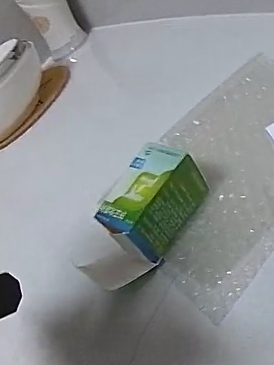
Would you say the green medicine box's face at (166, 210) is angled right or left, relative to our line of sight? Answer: Right.
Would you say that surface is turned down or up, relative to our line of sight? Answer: Down.
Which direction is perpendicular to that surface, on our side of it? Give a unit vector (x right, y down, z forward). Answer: x=0.63, y=0.27, z=-0.73
